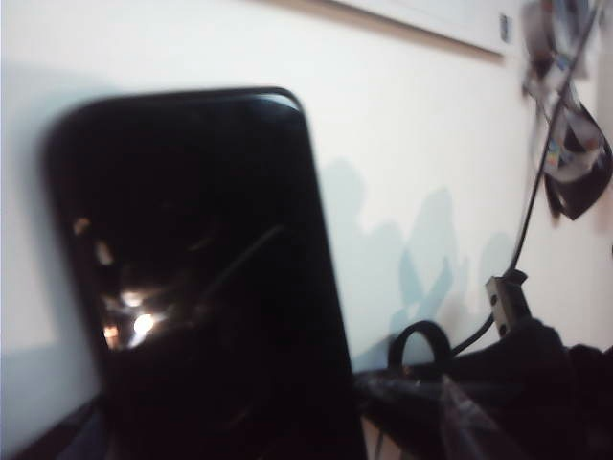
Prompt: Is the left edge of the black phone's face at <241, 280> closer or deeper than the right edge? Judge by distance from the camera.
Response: Closer.

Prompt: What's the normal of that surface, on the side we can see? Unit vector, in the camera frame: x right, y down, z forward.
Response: (0.75, 0.00, -0.66)

